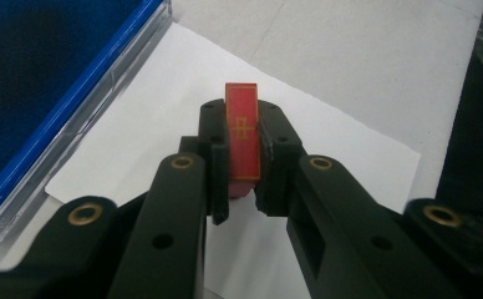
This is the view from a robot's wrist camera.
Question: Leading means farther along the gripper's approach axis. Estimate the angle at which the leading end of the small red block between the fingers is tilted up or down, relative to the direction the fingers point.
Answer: 58 degrees up

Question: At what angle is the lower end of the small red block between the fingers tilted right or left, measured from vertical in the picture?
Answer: 2 degrees right

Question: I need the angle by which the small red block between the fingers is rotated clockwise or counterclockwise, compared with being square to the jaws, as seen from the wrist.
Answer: 1 degree counterclockwise

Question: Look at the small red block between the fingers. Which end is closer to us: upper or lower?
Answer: Lower

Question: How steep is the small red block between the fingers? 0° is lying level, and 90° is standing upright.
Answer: 3 degrees

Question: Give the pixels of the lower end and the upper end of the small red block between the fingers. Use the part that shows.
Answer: (246, 198) and (241, 82)

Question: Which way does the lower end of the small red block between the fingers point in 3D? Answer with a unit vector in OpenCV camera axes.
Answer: x=0.03, y=0.97, z=-0.25

